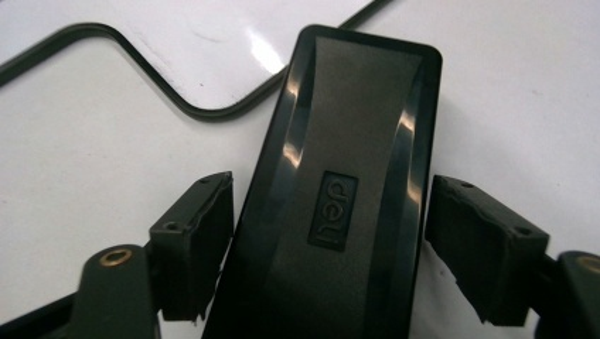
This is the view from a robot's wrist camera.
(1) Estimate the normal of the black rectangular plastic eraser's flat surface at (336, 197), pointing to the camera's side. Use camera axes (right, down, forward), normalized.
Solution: x=-0.03, y=-0.30, z=-0.95
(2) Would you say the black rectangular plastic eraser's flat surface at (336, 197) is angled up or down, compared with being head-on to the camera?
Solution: up
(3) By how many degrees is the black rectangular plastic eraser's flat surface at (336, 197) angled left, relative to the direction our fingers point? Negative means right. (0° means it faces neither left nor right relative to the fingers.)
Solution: 3
